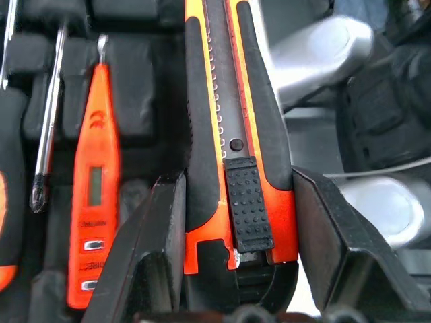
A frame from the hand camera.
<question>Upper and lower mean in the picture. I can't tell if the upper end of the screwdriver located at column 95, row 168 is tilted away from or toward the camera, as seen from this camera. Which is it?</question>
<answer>away</answer>
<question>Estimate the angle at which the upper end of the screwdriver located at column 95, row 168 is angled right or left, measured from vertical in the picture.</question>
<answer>right by 4°</answer>
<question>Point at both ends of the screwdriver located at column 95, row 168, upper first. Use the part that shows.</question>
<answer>column 106, row 35 and column 86, row 308</answer>
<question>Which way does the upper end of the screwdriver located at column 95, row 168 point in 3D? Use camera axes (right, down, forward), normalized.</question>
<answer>x=-0.08, y=-0.93, z=0.35</answer>
